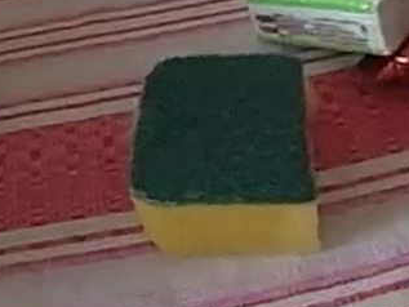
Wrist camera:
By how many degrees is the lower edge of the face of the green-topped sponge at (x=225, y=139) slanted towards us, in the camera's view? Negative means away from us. 46
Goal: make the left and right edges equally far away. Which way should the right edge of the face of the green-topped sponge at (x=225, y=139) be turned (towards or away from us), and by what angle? Turn it away from us by 6 degrees.
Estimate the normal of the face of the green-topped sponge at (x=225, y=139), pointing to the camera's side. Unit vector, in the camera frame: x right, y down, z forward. (-0.09, -0.70, -0.70)
